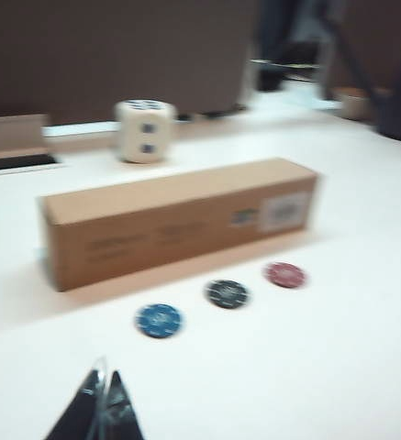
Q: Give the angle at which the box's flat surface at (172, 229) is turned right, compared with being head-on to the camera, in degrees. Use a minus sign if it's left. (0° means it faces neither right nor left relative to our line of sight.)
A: 32
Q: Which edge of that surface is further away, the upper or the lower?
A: the lower edge
